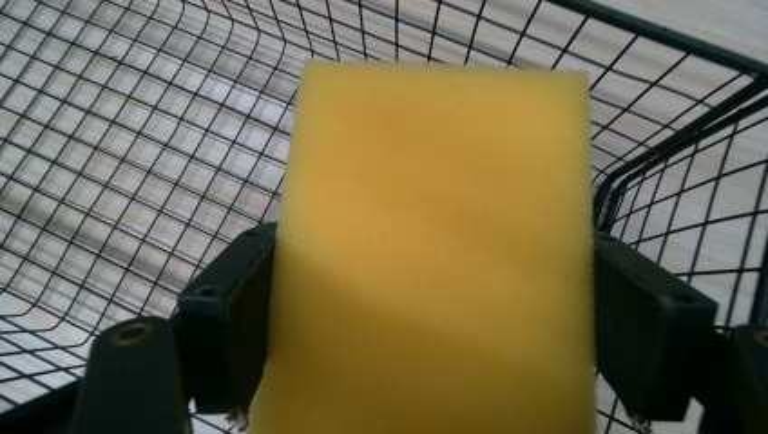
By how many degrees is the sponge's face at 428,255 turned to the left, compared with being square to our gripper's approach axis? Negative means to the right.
3
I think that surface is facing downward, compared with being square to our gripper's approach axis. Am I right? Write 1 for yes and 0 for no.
0
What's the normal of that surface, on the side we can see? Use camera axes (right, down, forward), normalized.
(-0.05, -0.17, -0.98)
